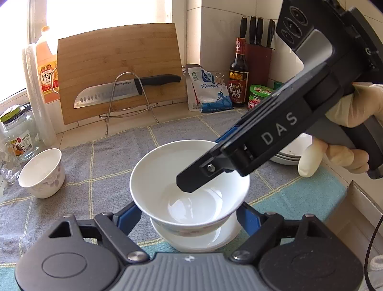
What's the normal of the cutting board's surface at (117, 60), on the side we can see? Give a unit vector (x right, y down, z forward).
(0.43, 0.12, -0.89)
